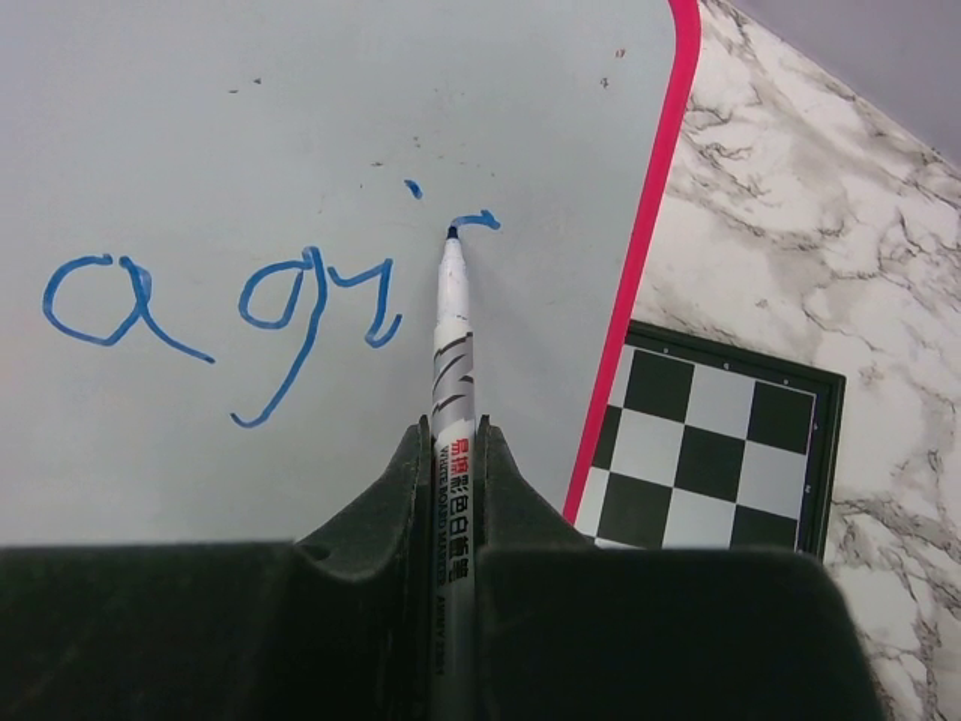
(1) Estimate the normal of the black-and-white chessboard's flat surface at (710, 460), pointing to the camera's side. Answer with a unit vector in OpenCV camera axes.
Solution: [0.05, -0.21, -0.98]
